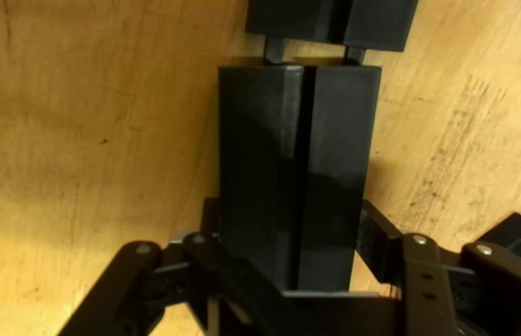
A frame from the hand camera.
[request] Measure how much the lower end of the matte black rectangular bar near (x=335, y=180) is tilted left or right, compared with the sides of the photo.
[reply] 6° left.
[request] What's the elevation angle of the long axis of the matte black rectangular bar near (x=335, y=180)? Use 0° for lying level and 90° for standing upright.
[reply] 1°.
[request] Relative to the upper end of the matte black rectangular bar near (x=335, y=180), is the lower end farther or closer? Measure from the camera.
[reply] Farther.
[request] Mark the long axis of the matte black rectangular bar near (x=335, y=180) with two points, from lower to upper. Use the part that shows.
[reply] (x=322, y=294) and (x=348, y=66)
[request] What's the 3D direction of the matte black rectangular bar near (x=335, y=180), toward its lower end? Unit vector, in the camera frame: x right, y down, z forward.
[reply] [-0.03, 0.95, 0.32]
